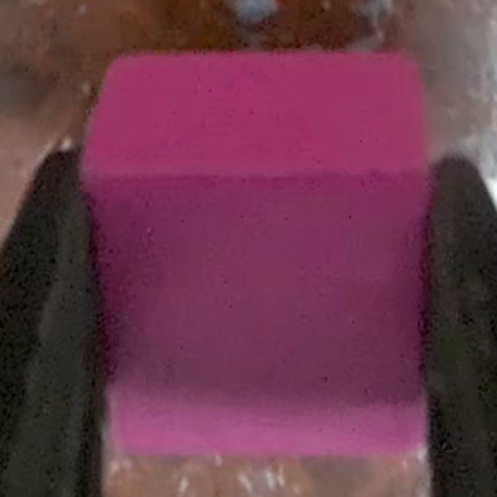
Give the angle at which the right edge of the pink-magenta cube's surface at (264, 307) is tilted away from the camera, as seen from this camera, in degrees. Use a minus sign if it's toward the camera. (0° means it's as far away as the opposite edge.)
-4
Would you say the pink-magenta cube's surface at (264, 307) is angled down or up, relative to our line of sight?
Down.
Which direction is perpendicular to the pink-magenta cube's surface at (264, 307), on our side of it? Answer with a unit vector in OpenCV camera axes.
(-0.07, 0.63, -0.77)
